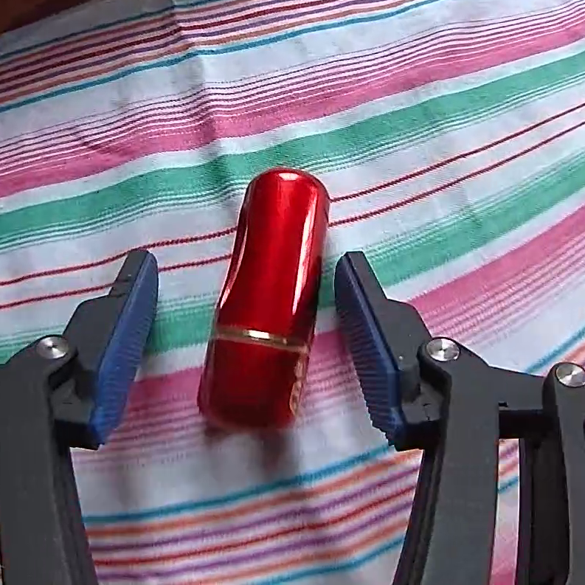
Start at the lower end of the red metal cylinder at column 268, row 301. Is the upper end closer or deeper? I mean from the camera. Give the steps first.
Ends: upper column 292, row 169; lower column 241, row 431
Axis, lower to upper (right, down, forward): (0.16, -0.96, 0.25)
Result: Deeper.
